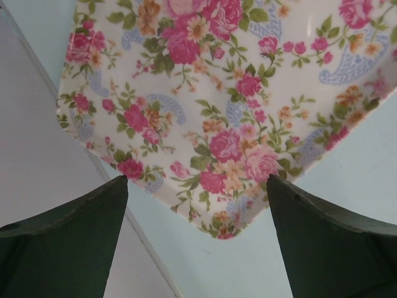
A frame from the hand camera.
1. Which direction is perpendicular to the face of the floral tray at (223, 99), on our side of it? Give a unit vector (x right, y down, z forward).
[-0.33, 0.43, -0.84]
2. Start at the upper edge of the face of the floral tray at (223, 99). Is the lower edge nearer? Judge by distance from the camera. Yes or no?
No.
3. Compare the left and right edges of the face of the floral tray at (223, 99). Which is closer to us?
The right edge.
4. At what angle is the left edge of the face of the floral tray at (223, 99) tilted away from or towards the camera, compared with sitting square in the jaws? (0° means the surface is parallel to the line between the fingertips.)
19 deg away from the camera.
